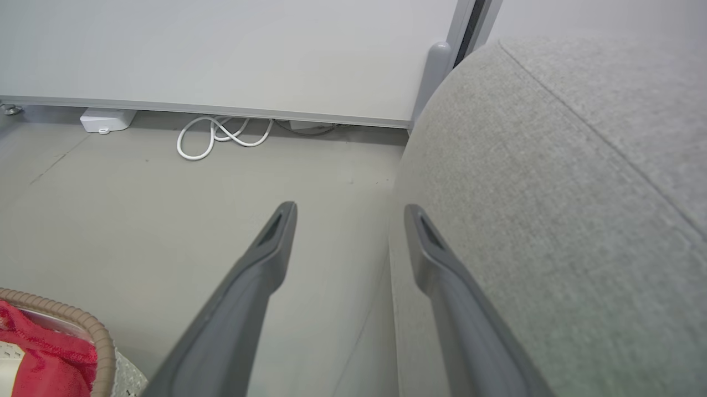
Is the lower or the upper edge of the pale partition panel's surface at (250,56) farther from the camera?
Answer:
Lower
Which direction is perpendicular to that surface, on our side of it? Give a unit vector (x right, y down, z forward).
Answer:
[-0.01, 0.73, -0.68]
